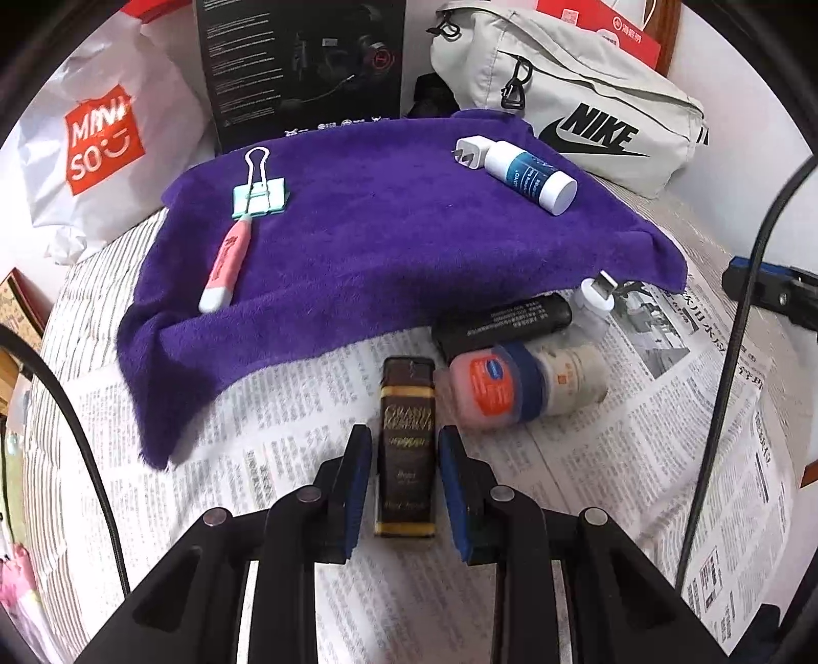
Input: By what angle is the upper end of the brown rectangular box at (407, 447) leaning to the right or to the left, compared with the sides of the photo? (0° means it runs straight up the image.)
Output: 2 deg right
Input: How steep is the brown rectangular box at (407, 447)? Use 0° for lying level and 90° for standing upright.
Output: 4 deg
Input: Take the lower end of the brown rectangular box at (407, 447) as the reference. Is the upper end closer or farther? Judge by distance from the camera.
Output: Farther
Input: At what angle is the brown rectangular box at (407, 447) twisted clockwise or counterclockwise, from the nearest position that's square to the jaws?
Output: 3 deg CW
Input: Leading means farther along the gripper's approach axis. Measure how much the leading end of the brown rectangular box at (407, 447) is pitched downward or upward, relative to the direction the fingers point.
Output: 48 deg up
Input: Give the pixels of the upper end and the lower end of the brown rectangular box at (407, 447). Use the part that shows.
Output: (410, 356) and (403, 537)
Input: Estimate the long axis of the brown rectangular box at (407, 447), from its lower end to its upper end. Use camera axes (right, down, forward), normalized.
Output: [0.03, -0.86, 0.52]
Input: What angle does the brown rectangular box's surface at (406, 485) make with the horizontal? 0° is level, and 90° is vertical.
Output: 7 deg
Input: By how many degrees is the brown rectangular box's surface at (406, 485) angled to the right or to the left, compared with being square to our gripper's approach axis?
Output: 1 deg left
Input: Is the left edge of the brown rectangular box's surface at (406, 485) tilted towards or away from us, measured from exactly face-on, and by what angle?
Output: 0 deg
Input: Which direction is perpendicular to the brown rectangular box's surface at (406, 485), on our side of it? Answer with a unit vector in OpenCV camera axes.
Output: [0.02, -0.47, -0.88]
